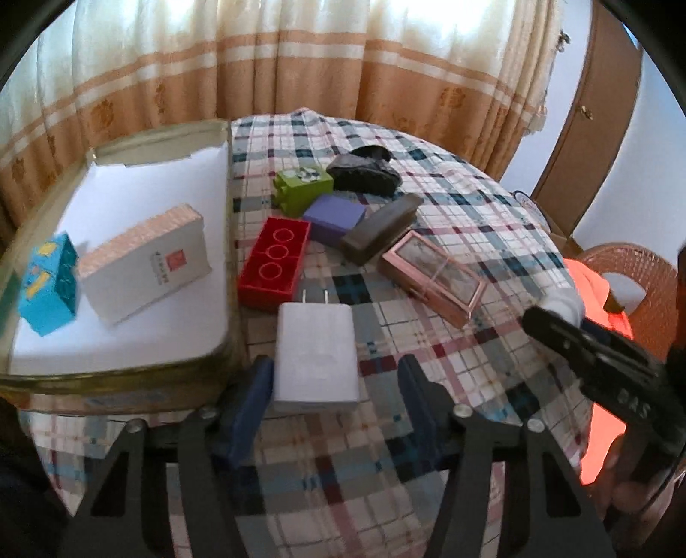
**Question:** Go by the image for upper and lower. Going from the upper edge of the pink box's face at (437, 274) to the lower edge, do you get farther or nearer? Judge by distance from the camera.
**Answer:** Nearer.

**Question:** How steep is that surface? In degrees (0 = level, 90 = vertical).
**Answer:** 7 degrees.

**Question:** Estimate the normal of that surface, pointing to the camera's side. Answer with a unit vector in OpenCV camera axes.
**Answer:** (0.13, -0.61, -0.78)

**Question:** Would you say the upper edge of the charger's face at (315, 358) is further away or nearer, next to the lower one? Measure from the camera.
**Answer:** Further away.

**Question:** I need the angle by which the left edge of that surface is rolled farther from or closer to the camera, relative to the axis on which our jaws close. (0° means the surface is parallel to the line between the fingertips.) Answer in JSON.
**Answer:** {"direction": "farther", "degrees": 4}

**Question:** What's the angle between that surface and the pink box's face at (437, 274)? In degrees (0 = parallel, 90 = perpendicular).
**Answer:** 11 degrees.

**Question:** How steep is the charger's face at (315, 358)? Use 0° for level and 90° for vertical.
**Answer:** 7 degrees.

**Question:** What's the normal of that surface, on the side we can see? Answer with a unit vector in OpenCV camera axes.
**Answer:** (-0.03, -0.69, -0.72)

